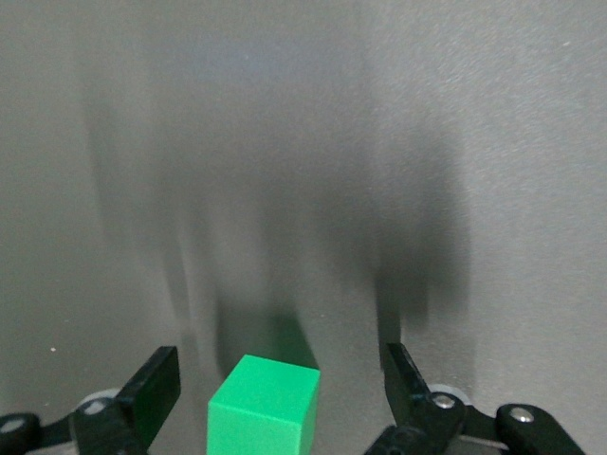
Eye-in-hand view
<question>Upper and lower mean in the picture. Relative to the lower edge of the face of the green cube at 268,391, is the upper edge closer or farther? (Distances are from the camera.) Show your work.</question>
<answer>Normal (right, down, forward): (0.09, -0.96, -0.25)
Result: farther</answer>
